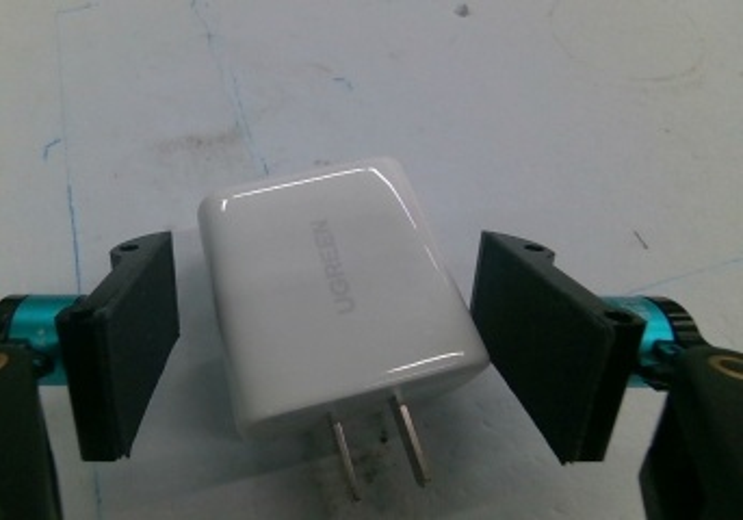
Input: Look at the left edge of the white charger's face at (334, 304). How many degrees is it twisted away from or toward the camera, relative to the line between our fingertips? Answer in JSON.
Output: {"direction": "away", "degrees": 2}
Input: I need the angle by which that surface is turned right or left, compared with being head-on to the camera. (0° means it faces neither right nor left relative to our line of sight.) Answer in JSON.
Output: {"direction": "right", "degrees": 4}
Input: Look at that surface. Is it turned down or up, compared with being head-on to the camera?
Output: up
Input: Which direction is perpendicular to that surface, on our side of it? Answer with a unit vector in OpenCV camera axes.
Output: (0.13, -0.47, -0.87)
